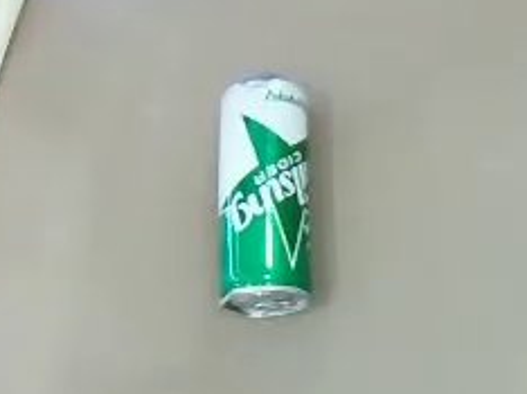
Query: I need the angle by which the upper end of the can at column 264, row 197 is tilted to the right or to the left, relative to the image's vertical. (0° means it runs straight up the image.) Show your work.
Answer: Ends: upper column 263, row 78; lower column 268, row 316
Result: to the left by 1°
